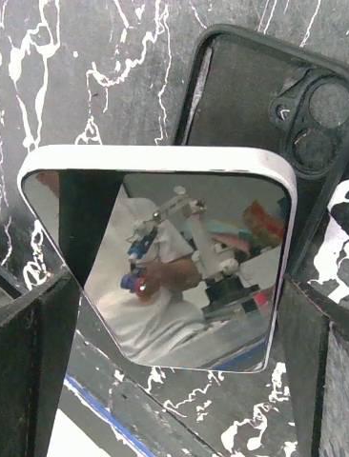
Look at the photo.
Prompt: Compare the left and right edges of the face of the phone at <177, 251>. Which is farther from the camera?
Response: left

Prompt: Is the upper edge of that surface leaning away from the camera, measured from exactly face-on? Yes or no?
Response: no

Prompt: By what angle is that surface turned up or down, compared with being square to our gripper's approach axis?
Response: 3° down

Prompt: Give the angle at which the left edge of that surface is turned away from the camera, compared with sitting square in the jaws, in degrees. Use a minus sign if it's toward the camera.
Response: 5

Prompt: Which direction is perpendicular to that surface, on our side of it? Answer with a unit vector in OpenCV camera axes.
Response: [-0.12, 0.79, -0.60]

